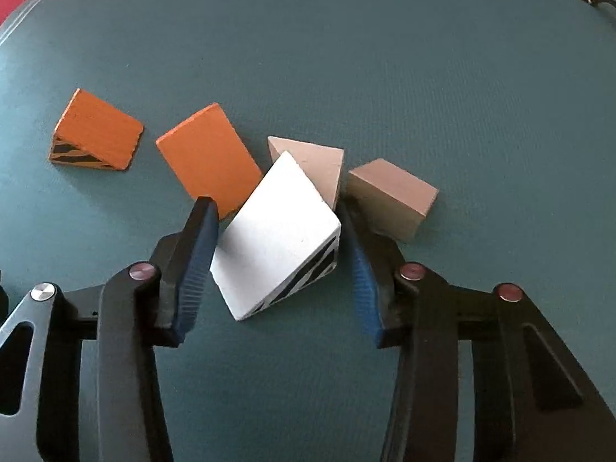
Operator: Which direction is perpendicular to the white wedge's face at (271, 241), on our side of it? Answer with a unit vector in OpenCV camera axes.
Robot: (-0.52, 0.09, -0.85)
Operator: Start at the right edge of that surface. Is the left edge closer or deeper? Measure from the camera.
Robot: Deeper
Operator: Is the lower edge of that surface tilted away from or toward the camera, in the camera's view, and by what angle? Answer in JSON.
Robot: {"direction": "away", "degrees": 7}
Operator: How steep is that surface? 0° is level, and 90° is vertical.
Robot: 39 degrees
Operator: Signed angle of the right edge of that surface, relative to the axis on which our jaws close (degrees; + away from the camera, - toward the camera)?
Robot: -37
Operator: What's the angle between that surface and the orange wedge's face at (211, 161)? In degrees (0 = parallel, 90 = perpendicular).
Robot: 55 degrees
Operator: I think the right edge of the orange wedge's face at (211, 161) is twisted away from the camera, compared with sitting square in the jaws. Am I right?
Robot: Yes
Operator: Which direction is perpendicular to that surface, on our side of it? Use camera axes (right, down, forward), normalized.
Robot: (0.39, 0.29, -0.87)
